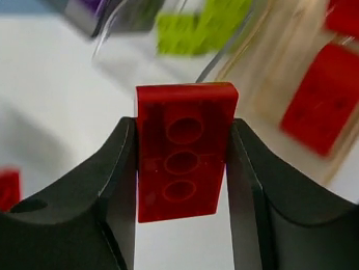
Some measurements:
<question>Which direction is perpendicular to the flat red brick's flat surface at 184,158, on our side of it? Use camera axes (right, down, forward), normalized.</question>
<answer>x=0.19, y=0.63, z=-0.76</answer>
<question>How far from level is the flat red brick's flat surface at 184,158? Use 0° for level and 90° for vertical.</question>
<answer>50°.</answer>
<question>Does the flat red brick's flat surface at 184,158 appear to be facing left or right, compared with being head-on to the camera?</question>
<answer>Right.</answer>
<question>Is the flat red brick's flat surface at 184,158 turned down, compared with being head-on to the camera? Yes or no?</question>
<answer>Yes.</answer>
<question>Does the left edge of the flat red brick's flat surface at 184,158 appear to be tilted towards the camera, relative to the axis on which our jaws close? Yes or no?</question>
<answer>Yes.</answer>
